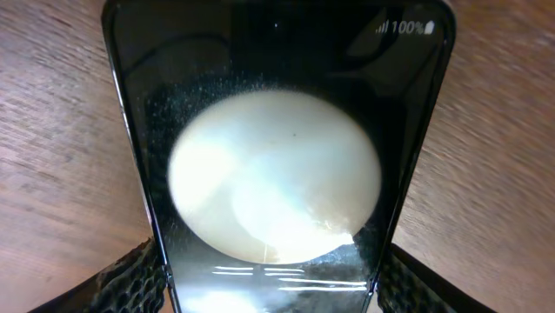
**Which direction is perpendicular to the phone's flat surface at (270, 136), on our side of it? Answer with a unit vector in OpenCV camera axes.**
[-0.01, 0.44, -0.90]

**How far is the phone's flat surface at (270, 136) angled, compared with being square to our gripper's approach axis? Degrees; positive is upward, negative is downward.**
0

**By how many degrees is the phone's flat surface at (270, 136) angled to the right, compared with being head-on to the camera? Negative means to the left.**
-2

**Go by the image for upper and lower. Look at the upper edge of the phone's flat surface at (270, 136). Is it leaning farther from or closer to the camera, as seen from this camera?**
Closer

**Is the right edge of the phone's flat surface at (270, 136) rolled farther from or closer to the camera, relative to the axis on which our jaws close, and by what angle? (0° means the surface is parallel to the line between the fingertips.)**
0°

